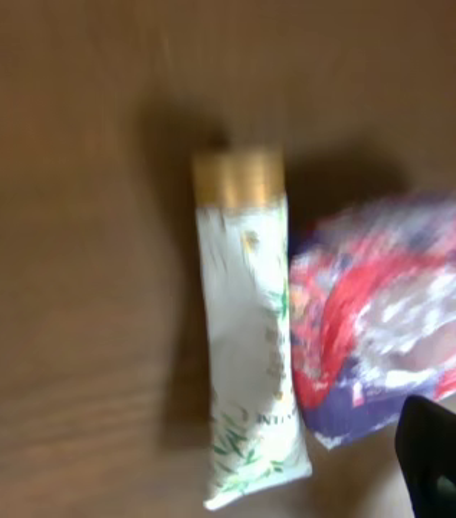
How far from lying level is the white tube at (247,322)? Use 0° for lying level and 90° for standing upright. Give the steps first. Ends: upper (233,153); lower (262,509)
Axis, lower to upper (right, down, forward): [-0.09, -0.94, -0.33]
Up: [0.35, 0.19, -0.92]
Result: 5°
